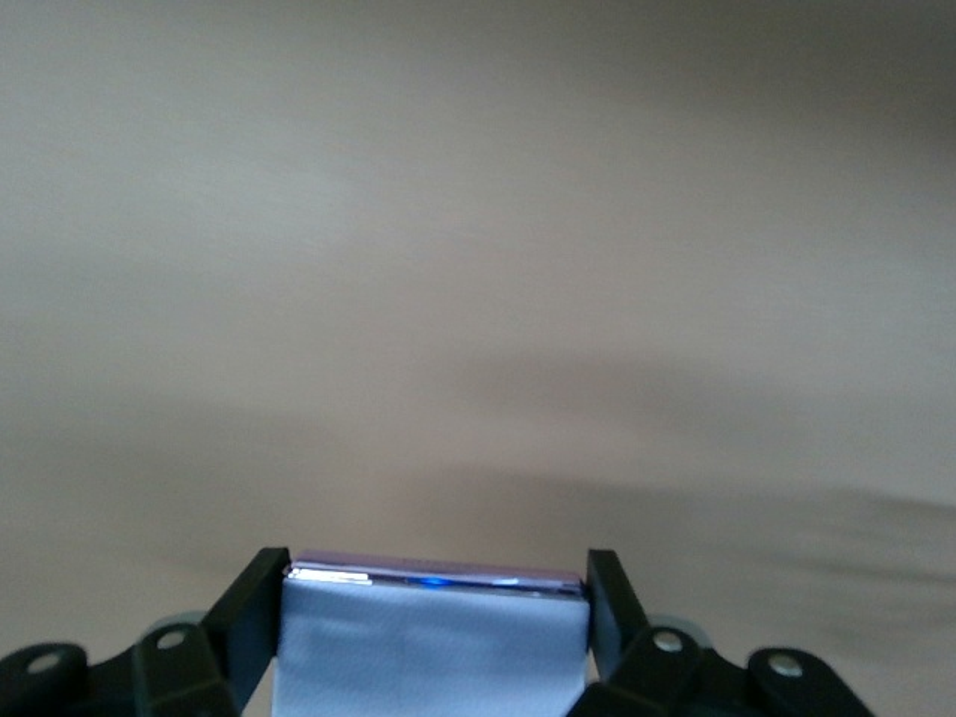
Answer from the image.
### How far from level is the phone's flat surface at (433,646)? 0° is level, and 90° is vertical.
5°.

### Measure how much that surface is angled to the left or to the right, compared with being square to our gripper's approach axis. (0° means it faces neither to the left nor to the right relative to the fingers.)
2° to the left.

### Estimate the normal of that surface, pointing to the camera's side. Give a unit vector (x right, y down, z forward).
x=-0.04, y=0.05, z=-1.00

